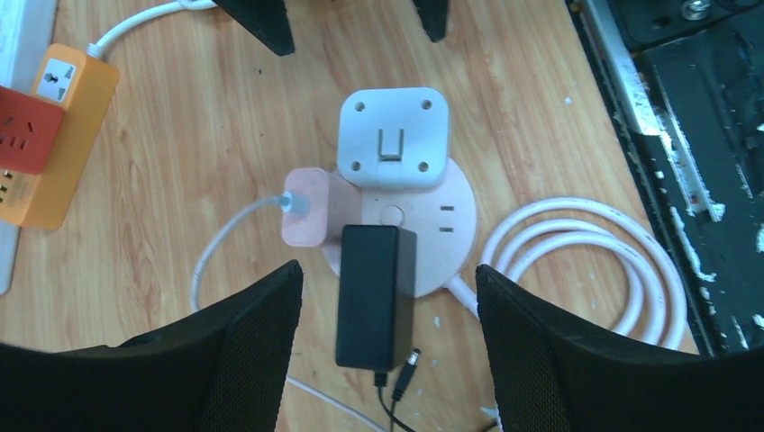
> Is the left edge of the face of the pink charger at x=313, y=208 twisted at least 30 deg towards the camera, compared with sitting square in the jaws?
No
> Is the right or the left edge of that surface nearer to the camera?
Right
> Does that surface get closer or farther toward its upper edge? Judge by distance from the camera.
Farther
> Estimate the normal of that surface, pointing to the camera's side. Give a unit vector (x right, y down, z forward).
x=-0.30, y=-0.13, z=-0.95
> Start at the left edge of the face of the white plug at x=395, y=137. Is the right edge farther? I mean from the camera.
No
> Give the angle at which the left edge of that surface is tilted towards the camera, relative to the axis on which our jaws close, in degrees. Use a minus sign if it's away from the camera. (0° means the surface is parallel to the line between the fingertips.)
-15
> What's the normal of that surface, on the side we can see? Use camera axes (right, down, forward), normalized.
x=-0.28, y=-0.06, z=-0.96
